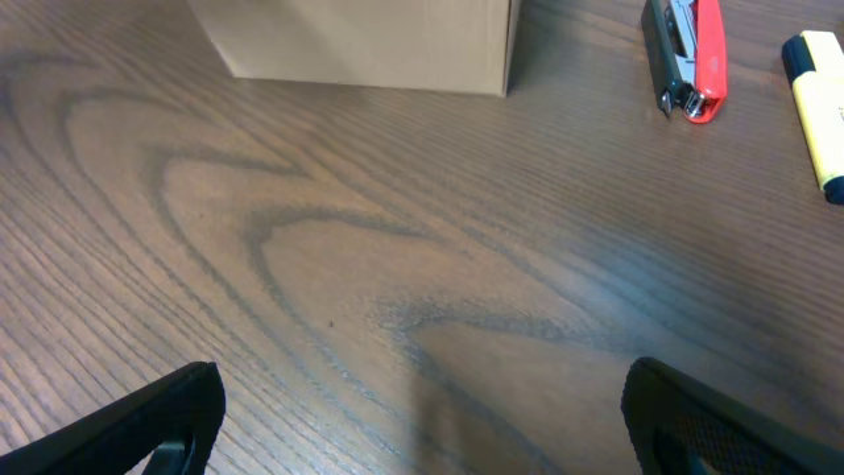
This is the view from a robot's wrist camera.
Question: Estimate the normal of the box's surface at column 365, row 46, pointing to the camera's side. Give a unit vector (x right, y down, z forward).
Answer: (-0.20, 0.91, -0.37)

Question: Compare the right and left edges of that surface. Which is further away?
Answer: left

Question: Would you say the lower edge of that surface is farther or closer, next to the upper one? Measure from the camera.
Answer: farther

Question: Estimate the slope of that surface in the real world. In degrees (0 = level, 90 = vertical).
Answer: 83 deg

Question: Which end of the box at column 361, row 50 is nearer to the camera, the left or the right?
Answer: right

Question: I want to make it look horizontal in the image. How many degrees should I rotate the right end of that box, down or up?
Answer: turn it 2 deg up

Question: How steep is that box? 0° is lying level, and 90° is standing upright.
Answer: 1 deg

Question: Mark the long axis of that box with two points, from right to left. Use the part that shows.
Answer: column 513, row 57 and column 195, row 44

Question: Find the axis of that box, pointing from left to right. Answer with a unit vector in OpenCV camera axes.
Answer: (0.97, 0.13, -0.20)

